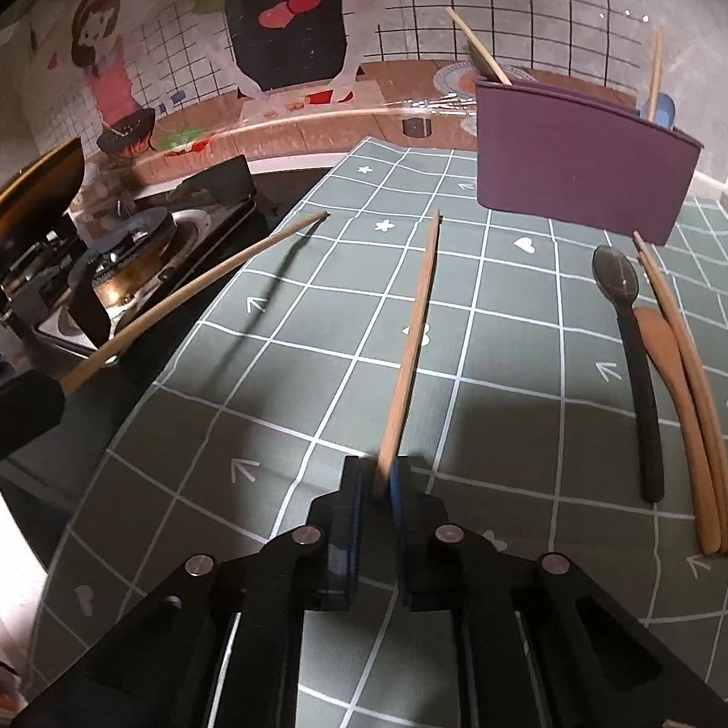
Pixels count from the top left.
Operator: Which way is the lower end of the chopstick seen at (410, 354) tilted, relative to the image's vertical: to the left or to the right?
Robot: To the left.
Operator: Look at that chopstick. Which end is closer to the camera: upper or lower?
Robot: The lower end.
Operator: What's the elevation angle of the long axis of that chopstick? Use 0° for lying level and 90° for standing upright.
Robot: 0°.
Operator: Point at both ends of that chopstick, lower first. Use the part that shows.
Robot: (378, 499) and (438, 209)
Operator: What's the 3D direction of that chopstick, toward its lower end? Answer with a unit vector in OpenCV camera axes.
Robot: (-0.24, 0.78, -0.58)
